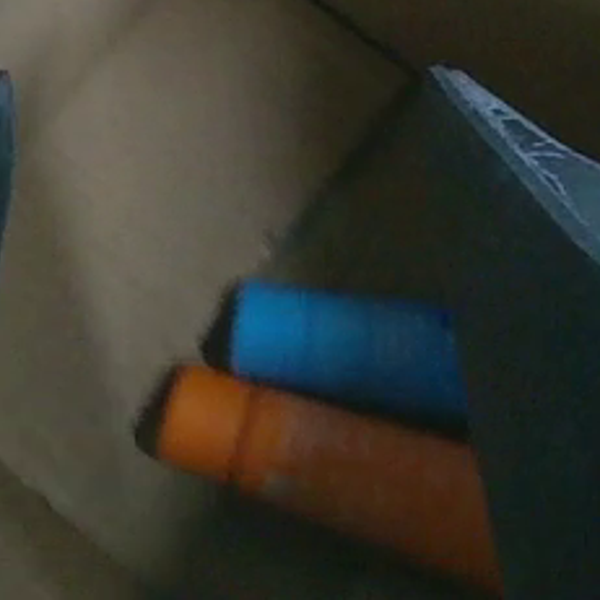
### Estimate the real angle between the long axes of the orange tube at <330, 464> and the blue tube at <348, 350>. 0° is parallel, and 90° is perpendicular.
7 degrees.

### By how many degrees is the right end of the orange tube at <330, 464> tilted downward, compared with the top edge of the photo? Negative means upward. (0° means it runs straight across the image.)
20

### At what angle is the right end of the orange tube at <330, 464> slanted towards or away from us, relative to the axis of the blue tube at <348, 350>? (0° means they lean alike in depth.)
1 degree towards us.

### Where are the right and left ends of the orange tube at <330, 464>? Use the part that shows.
<509, 530> and <163, 404>

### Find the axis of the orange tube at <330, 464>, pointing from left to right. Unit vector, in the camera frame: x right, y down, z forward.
(0.95, 0.30, -0.02)

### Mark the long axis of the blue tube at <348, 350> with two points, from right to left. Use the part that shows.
<472, 377> and <230, 324>

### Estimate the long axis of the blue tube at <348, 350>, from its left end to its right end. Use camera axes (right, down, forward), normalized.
(0.98, 0.19, 0.01)

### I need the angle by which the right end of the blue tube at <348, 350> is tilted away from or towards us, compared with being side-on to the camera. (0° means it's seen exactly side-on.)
4 degrees away from us.

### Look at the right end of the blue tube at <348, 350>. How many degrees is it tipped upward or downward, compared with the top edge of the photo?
12 degrees downward.

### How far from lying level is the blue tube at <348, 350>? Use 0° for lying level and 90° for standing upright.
3 degrees.

